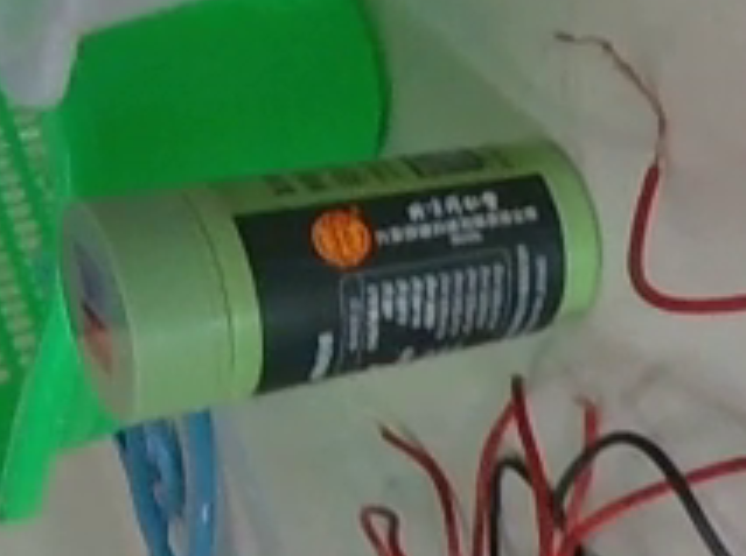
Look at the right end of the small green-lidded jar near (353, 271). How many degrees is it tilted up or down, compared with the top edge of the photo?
12° up

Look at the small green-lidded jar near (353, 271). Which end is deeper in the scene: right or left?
right

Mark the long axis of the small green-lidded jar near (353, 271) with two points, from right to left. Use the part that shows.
(595, 221) and (75, 328)

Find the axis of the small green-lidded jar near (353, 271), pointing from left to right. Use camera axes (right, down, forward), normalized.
[0.91, -0.21, 0.35]

